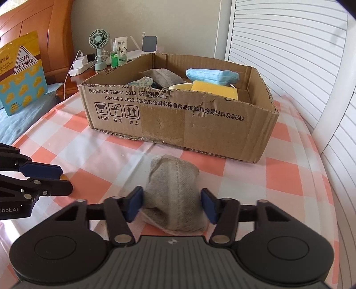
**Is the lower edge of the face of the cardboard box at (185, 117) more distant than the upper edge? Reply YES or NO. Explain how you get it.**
Normal (right, down, forward): [-0.28, 0.62, -0.73]
Result: YES

